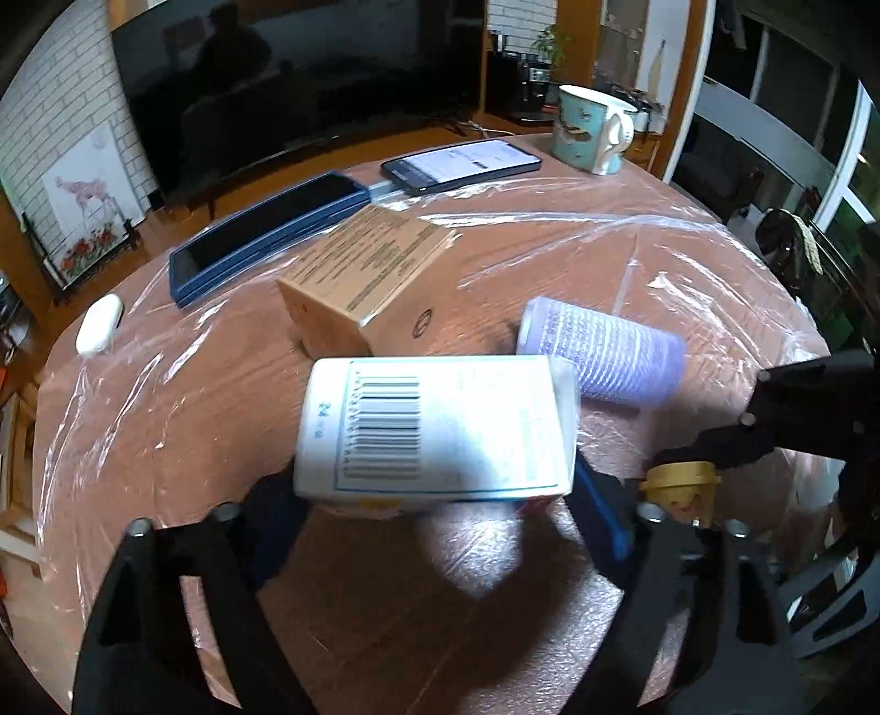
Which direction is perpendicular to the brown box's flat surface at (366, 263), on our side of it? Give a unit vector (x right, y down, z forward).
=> (0.05, -0.53, -0.85)
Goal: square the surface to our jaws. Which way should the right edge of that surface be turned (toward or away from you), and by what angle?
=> turn it toward me by 1 degree
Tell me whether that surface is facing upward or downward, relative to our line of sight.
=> up
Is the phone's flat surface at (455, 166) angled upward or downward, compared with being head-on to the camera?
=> up
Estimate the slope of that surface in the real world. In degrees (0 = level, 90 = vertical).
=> 1 degree
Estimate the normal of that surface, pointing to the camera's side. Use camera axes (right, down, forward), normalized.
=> (0.01, -0.54, -0.84)
